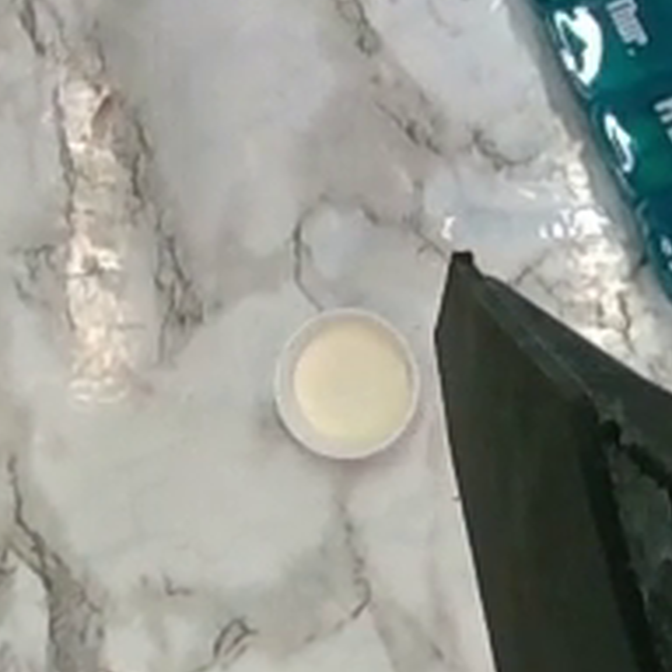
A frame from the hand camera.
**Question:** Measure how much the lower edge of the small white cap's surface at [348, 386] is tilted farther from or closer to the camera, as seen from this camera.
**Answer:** closer by 4 degrees

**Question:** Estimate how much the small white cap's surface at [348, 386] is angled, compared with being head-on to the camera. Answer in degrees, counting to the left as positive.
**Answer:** 5

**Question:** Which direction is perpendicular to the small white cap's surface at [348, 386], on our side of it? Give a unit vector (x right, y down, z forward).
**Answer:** (-0.10, -0.11, -0.99)

